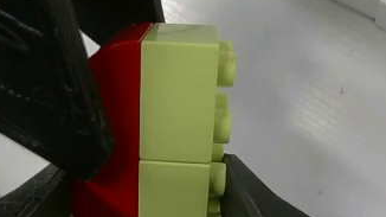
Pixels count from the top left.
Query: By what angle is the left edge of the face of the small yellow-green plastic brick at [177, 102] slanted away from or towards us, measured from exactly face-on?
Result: 3 deg away from us
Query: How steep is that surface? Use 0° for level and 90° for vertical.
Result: 29 deg
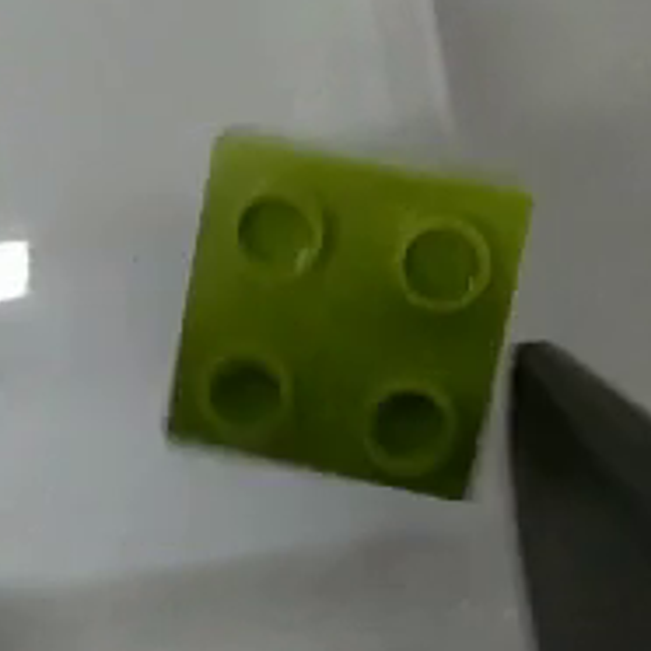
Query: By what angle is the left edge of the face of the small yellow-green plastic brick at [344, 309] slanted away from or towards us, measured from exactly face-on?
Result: 4 deg towards us
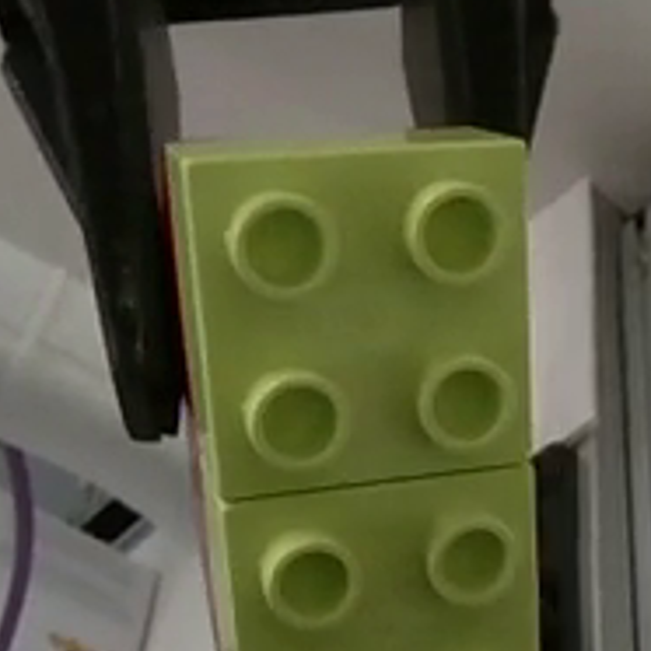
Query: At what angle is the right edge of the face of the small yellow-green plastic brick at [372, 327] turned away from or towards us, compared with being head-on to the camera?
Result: 7 deg away from us
